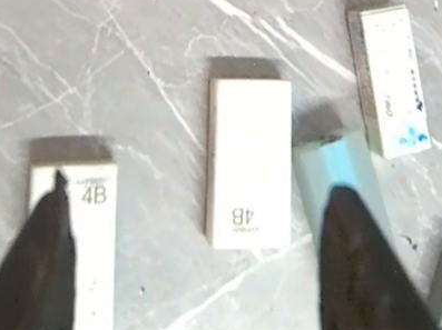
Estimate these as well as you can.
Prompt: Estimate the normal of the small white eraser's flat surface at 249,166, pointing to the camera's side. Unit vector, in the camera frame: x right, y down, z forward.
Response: [0.27, 0.17, -0.95]

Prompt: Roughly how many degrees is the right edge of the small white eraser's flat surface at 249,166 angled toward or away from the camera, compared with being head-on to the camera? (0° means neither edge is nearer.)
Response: 18 degrees away

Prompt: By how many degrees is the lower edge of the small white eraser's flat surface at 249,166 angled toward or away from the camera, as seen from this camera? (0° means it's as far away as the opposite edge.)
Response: 10 degrees away

